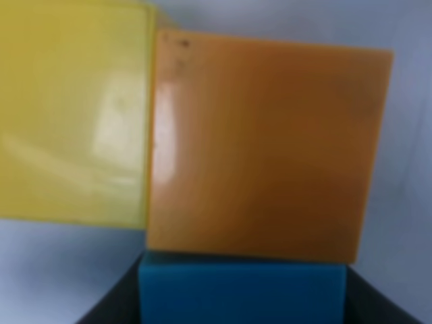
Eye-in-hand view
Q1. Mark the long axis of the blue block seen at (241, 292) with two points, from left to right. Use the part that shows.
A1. (138, 292) and (347, 292)

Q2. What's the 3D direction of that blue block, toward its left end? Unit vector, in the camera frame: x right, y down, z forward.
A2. (-1.00, -0.01, -0.02)

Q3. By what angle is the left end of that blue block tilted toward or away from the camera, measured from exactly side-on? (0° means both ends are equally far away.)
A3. 5° toward the camera

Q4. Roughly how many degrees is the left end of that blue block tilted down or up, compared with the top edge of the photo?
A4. 0°

